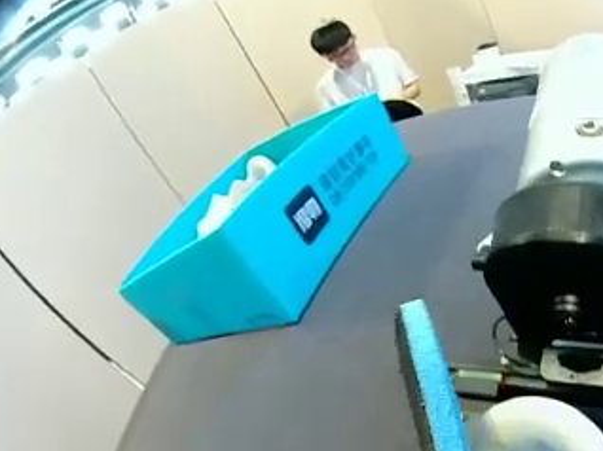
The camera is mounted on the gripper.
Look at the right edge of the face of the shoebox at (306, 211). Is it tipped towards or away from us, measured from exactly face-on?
Away
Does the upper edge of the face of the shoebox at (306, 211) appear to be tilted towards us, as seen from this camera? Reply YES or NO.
NO
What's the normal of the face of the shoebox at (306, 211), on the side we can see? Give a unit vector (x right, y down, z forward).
x=0.69, y=-0.20, z=-0.69
